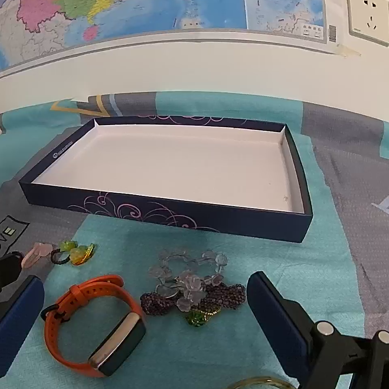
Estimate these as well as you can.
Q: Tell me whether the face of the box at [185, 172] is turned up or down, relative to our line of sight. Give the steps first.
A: Normal (right, down, forward): x=-0.01, y=-0.78, z=-0.63
Result: Up
